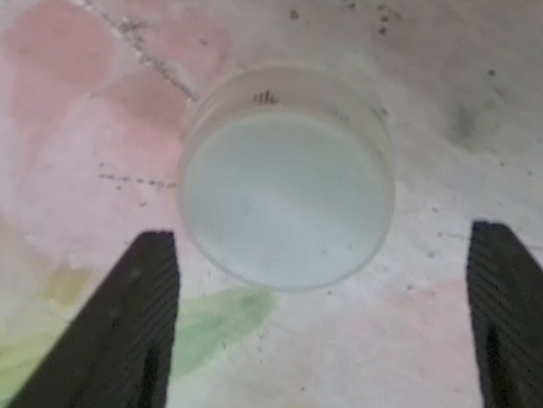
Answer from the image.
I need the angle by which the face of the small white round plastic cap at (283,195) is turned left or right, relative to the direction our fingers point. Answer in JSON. {"direction": "left", "degrees": 4}
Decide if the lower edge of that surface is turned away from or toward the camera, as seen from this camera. Away
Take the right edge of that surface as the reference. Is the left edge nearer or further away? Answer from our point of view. Further away
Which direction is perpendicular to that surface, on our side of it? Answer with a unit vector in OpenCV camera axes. [-0.13, 0.66, -0.74]
